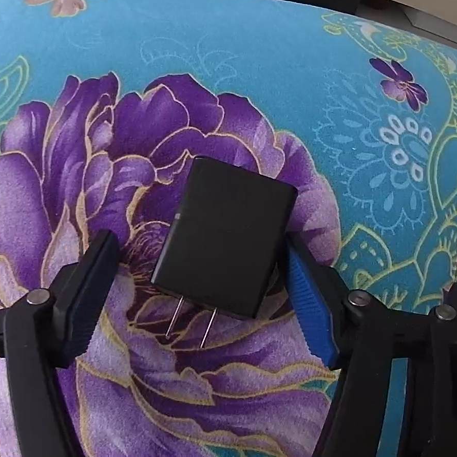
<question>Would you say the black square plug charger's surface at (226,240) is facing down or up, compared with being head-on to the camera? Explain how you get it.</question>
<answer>Normal (right, down, forward): [0.11, -0.24, -0.97]
Result: Up</answer>
